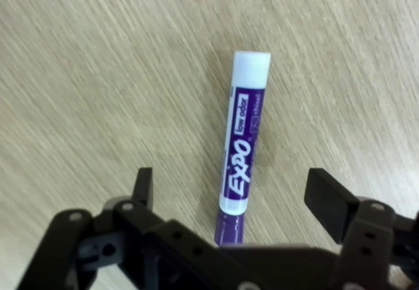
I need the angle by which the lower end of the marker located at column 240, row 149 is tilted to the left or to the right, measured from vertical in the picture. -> 9 degrees left
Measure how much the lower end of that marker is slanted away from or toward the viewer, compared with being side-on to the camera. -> 19 degrees away
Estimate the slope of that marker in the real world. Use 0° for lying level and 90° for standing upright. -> 2 degrees
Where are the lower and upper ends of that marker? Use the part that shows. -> column 225, row 246 and column 255, row 52
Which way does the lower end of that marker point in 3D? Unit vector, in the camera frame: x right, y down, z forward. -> [-0.11, 0.95, 0.30]
